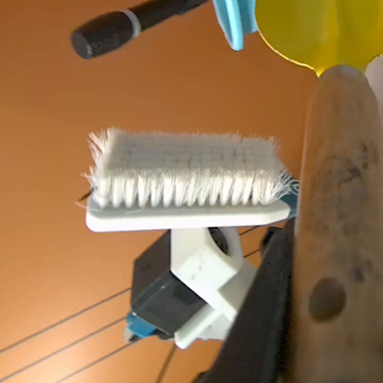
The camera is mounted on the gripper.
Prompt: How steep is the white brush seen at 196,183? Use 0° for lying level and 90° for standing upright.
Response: 64 degrees.

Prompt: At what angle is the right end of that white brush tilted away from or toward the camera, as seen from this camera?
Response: 5 degrees away from the camera.

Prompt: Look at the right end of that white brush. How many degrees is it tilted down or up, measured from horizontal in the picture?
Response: 2 degrees down.

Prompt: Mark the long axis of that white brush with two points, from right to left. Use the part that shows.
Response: 296,186 and 80,179

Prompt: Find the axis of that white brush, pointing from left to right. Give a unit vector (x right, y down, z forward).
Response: x=0.99, y=0.08, z=0.08

